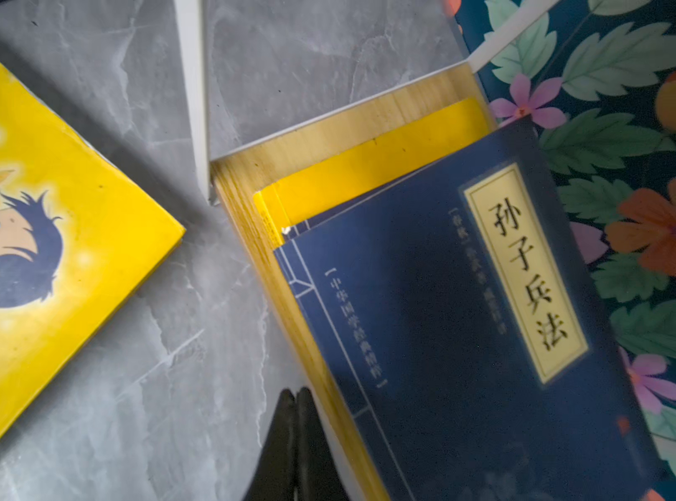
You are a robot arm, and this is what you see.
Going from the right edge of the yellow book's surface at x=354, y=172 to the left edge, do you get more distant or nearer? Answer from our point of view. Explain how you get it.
Normal (right, down, forward): (0.42, -0.06, -0.91)
Result: nearer
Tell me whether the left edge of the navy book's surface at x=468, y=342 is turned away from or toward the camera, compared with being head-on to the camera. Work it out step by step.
Normal (right, down, forward): (0.34, -0.01, -0.94)
Result: toward the camera
